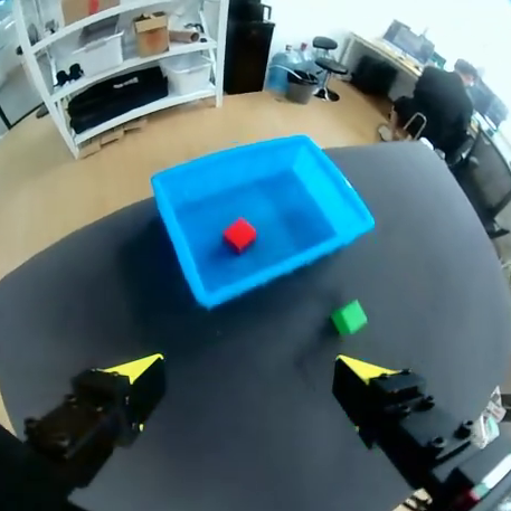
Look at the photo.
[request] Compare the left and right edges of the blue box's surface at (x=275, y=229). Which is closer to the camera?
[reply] left
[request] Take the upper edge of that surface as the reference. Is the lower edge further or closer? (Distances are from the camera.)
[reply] closer
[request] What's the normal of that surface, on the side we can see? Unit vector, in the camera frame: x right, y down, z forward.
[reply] [0.14, -0.36, -0.92]
